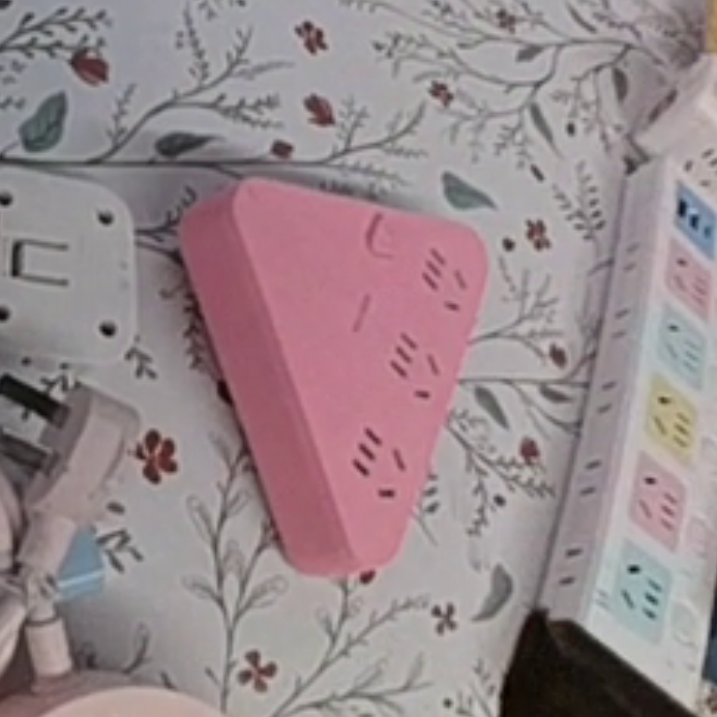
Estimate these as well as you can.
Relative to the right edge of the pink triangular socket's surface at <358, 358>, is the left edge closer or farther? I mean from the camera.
Closer.
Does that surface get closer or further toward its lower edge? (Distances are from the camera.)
Closer.
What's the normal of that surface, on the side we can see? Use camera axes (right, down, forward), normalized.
[0.72, -0.21, -0.66]
